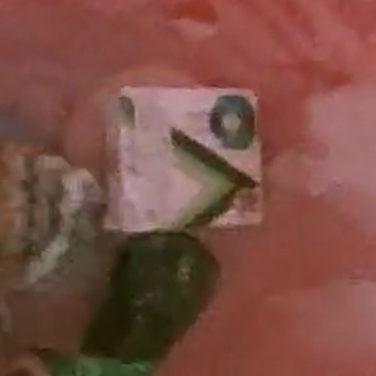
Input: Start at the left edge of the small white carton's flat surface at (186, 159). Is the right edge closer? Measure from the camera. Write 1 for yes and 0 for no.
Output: 0
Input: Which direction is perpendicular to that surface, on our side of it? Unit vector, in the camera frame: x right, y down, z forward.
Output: x=0.30, y=0.02, z=-0.95
